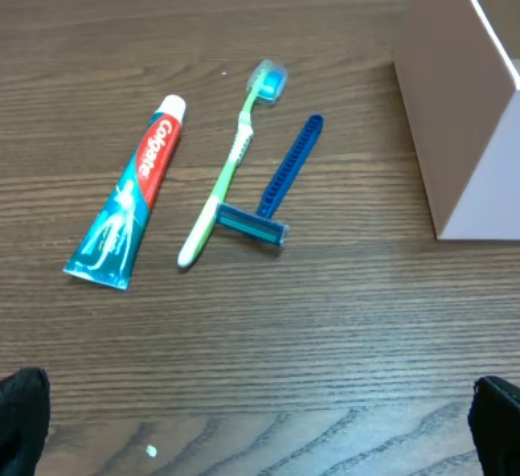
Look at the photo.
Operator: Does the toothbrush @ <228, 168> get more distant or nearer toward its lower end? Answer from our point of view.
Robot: Nearer
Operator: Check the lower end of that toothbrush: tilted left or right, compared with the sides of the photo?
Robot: Left
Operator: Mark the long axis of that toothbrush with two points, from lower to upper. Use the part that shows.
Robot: <185, 269> and <273, 62>
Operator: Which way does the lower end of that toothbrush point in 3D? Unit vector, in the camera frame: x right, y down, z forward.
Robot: x=-0.25, y=0.77, z=-0.58
